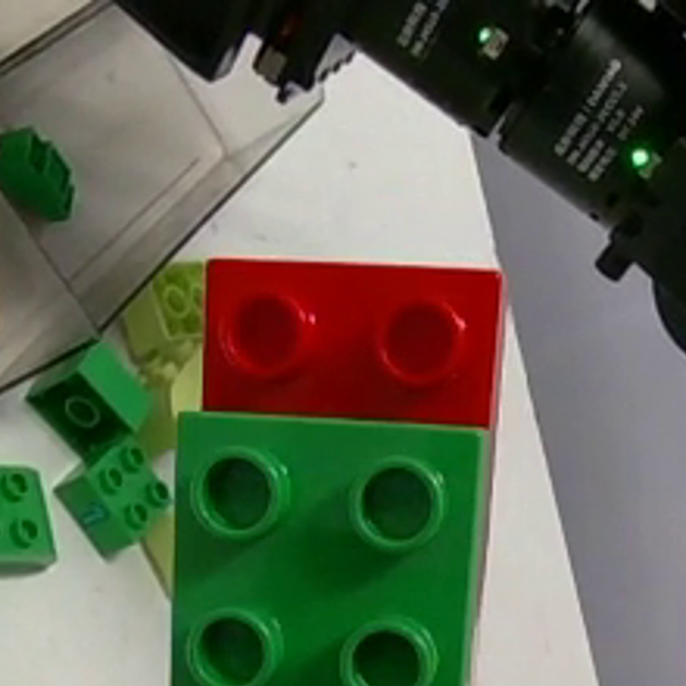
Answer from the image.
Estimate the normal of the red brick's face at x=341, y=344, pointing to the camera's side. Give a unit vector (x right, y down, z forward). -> [-0.10, -0.13, -0.99]
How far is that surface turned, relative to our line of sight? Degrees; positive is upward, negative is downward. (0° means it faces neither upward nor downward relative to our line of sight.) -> 8
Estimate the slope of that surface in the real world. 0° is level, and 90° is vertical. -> 60°.
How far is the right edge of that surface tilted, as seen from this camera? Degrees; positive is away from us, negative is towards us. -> -6
